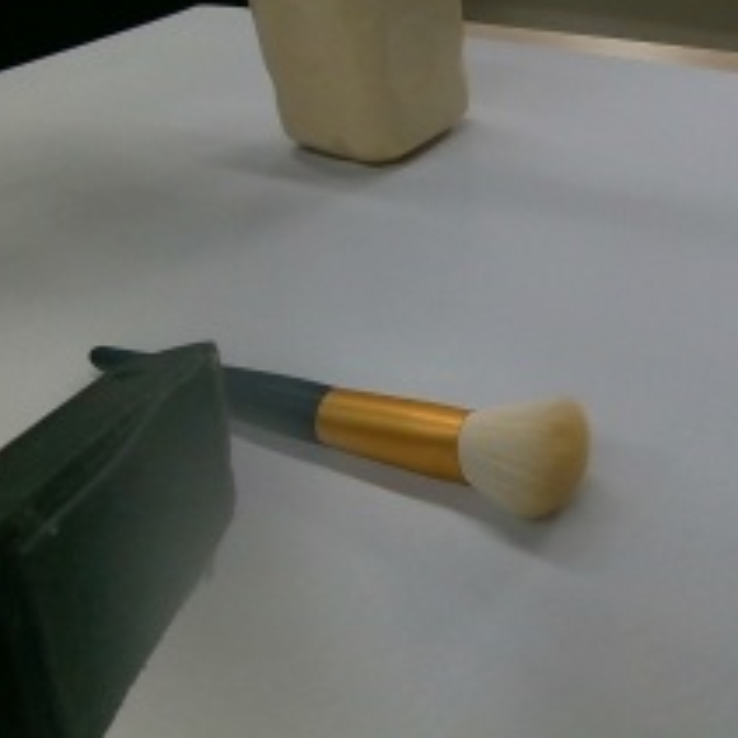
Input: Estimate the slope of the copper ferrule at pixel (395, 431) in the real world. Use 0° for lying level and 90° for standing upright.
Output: 3 degrees
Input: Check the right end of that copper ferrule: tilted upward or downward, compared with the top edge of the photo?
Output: down
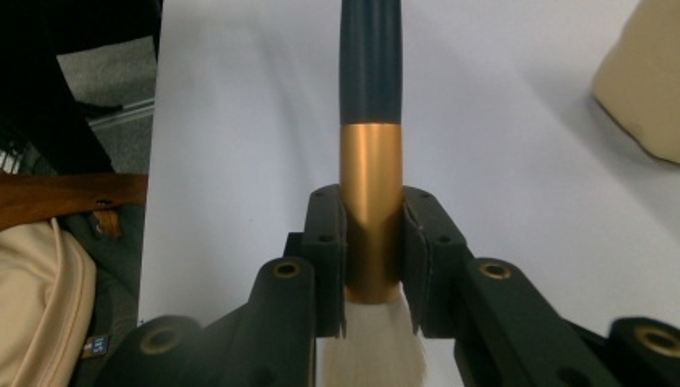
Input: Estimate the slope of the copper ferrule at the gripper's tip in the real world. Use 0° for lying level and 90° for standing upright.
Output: 42 degrees
